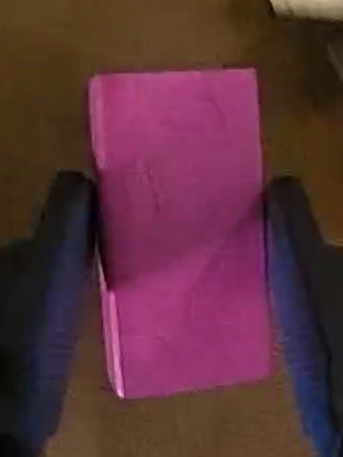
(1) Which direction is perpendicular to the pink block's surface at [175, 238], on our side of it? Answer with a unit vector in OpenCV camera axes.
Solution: (0.15, 0.17, -0.97)
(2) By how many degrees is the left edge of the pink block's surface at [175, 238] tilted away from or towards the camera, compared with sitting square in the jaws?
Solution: 8 deg towards
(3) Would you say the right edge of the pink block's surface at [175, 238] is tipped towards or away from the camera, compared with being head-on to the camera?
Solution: away
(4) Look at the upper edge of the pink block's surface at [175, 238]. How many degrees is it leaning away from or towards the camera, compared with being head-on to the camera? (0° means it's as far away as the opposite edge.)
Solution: 10 deg towards
